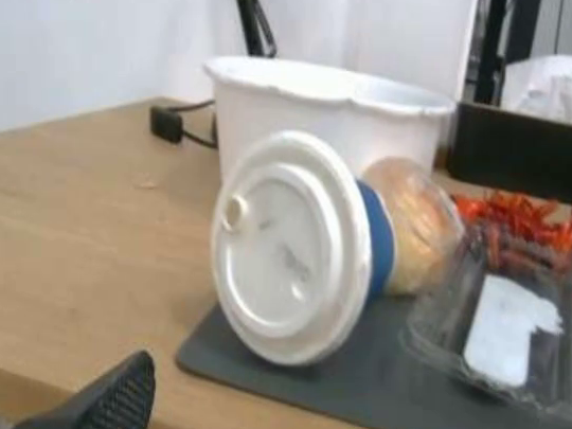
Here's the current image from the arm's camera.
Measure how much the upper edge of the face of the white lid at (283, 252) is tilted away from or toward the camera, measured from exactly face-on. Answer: Toward by 4°.
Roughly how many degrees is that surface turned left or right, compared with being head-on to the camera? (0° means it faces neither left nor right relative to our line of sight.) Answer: Left by 26°.
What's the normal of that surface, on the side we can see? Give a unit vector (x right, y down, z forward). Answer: (-0.44, 0.02, -0.90)
